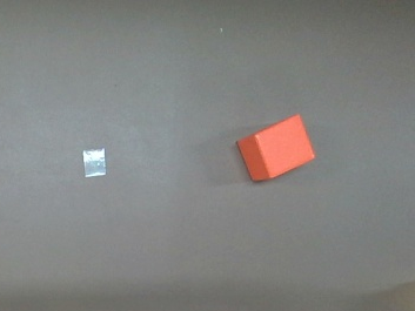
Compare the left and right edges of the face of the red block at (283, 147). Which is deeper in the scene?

The right edge.

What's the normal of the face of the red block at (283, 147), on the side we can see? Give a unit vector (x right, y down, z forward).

[0.23, -0.14, -0.96]

